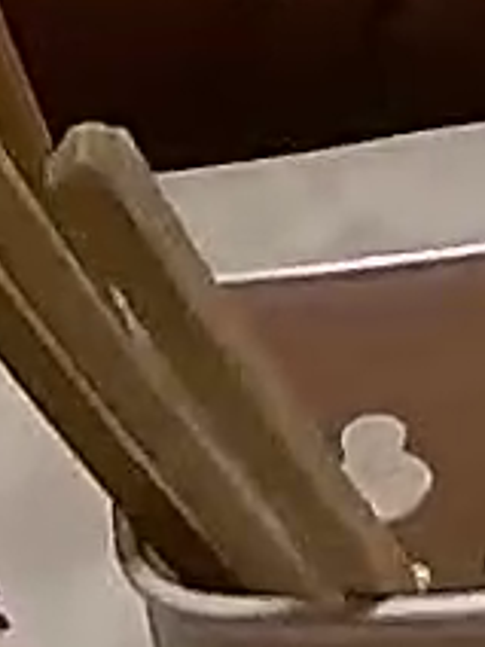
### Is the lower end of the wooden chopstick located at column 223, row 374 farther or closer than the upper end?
Farther

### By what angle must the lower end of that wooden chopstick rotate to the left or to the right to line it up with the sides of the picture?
Turn it to the left by 37°

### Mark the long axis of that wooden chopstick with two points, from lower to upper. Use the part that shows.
column 398, row 599 and column 57, row 140

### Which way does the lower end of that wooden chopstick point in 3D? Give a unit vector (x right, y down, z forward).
(0.48, 0.71, 0.52)

